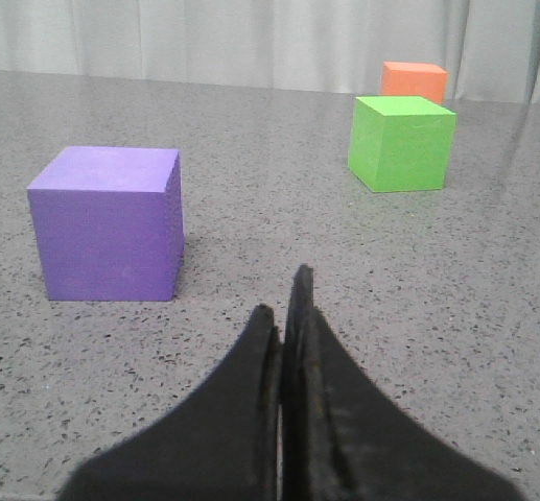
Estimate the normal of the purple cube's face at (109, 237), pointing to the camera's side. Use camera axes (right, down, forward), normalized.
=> (0.04, 0.48, -0.88)
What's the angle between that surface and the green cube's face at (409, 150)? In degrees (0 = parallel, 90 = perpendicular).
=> 9 degrees
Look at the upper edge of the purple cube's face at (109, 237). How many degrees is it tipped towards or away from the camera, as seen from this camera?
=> towards the camera by 28 degrees
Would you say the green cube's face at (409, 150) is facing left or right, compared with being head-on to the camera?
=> right
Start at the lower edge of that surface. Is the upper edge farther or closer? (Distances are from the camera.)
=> closer
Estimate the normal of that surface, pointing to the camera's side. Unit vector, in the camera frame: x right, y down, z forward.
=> (0.19, 0.48, -0.86)
